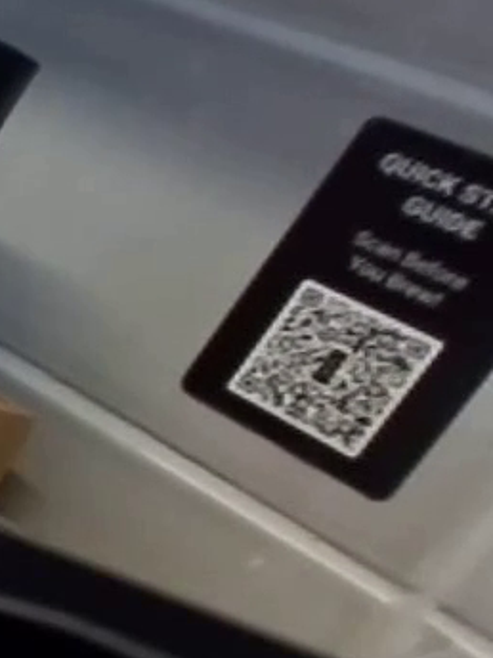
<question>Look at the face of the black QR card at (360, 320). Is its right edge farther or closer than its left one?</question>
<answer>Closer</answer>
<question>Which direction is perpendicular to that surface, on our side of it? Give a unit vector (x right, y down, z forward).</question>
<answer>[-0.38, -0.16, -0.91]</answer>
